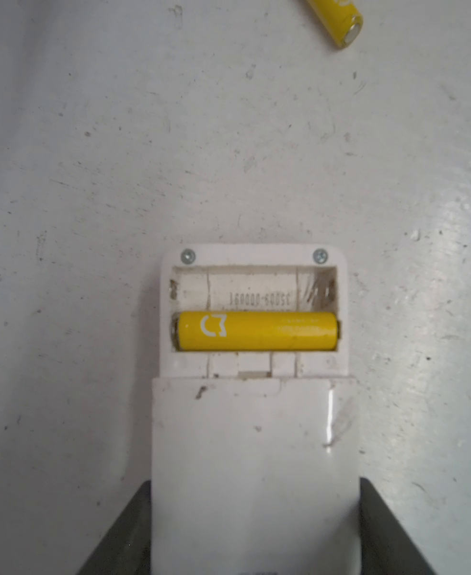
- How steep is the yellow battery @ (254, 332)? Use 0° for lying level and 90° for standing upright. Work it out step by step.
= Ends: left (172, 330); right (338, 333)
Axis, right to left (right, down, forward): (-1.00, 0.00, 0.06)
Up: (-0.09, -0.12, -0.99)
Result: 2°
